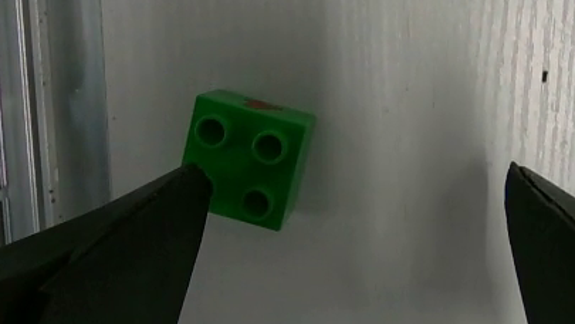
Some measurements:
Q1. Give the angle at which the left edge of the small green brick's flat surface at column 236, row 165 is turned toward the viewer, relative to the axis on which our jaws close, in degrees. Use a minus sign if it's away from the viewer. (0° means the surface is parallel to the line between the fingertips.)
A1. -3

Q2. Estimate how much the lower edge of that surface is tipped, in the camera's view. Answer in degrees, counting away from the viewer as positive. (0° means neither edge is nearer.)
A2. 11

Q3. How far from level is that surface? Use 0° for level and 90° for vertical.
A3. 2°

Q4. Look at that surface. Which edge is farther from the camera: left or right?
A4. Left

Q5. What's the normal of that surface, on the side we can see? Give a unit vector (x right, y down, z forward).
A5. x=-0.22, y=0.18, z=-0.96

